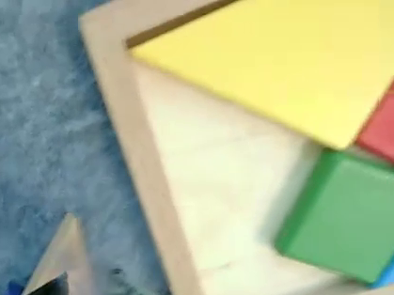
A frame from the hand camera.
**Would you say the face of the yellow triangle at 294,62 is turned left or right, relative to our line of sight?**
Right

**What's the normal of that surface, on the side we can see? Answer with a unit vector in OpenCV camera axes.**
(0.19, 0.24, -0.95)

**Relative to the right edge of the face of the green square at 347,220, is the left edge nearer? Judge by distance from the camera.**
Yes

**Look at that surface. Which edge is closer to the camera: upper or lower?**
Upper

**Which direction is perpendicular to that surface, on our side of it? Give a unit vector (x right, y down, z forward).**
(0.16, 0.25, -0.96)

